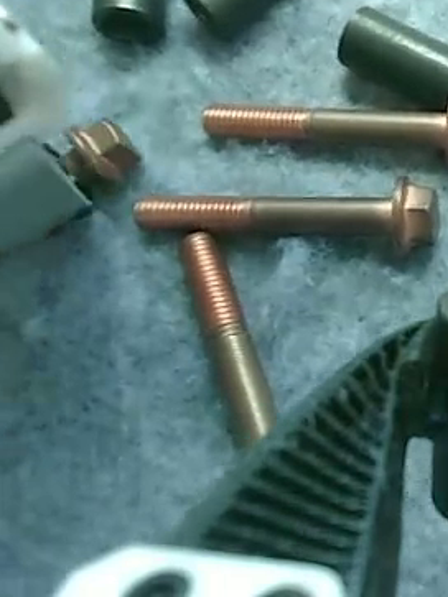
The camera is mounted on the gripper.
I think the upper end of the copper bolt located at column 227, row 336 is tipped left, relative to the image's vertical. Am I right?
yes
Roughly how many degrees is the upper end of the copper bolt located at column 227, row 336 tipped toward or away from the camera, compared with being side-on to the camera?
away by 22 deg
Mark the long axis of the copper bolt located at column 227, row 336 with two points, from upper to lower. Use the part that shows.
column 191, row 233 and column 262, row 439
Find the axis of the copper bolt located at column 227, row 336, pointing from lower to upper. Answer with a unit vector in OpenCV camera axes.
(-0.30, -0.86, 0.41)
